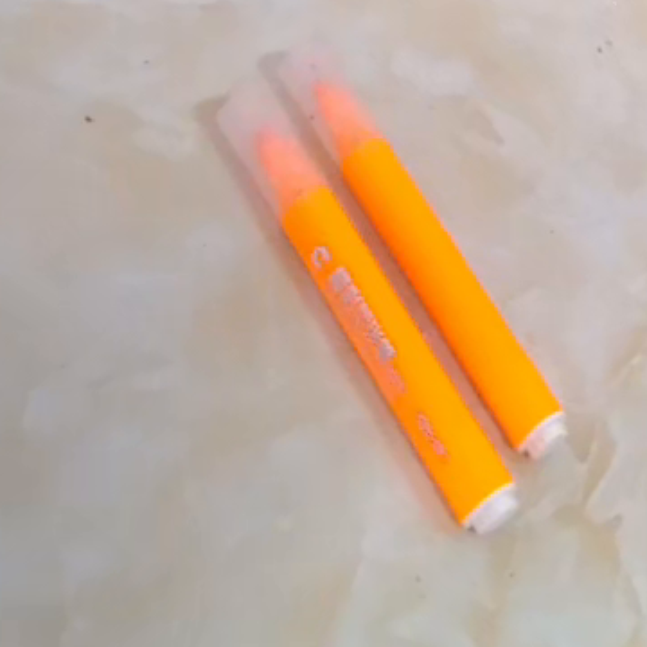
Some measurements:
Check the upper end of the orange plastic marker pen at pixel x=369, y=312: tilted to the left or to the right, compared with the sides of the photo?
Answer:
To the left.
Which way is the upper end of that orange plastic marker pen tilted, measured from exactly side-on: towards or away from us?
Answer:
Away from us.
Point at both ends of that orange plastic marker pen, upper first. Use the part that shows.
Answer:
x=237, y=91 and x=498, y=527
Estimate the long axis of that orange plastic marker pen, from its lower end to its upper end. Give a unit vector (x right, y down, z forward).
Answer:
(-0.48, -0.80, 0.36)
